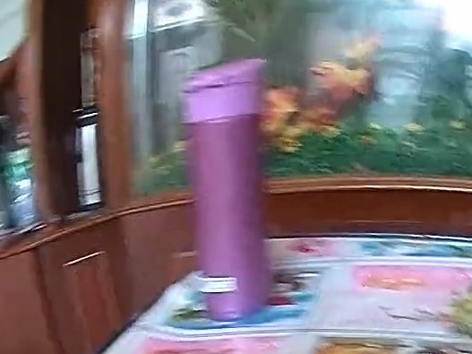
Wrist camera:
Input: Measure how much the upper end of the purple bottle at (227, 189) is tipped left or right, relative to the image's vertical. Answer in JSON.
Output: {"direction": "left", "degrees": 4}
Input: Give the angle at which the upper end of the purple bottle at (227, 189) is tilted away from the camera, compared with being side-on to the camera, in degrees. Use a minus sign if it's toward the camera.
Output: -9
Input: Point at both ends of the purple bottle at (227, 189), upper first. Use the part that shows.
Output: (222, 63) and (240, 318)
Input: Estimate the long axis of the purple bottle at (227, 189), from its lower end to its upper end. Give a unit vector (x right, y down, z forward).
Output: (-0.12, -0.99, -0.12)
